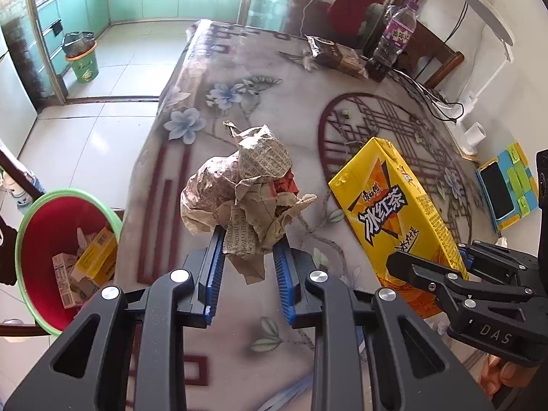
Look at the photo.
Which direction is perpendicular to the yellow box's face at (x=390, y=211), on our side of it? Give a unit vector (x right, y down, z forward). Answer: [-0.77, 0.10, -0.62]
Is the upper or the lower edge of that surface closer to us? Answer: The upper edge.
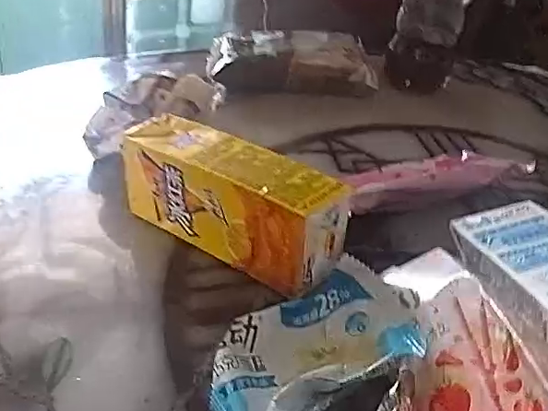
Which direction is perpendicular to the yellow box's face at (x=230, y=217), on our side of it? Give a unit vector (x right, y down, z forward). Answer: [-0.63, 0.42, -0.65]
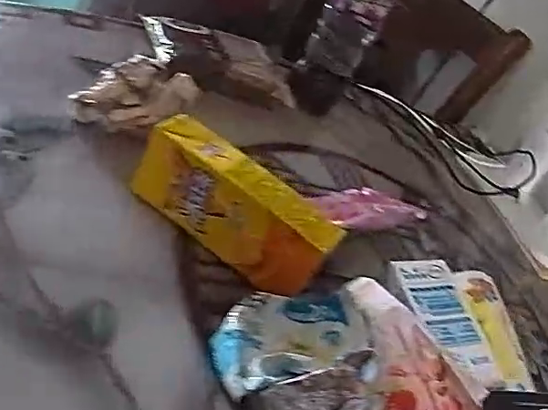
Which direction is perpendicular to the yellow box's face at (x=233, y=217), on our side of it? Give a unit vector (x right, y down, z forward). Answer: [-0.35, 0.39, -0.85]
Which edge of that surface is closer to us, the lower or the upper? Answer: The upper edge.
